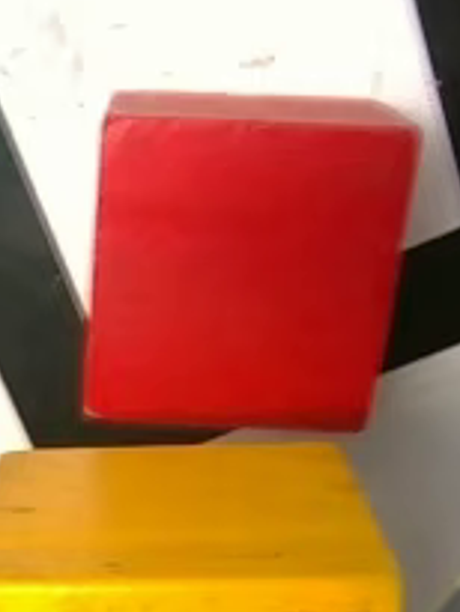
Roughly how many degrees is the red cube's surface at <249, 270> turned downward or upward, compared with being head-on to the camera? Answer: Downward by 9°
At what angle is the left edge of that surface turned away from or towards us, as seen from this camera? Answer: Towards us by 5°
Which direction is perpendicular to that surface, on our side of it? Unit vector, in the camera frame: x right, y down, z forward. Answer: [0.08, 0.19, -0.98]
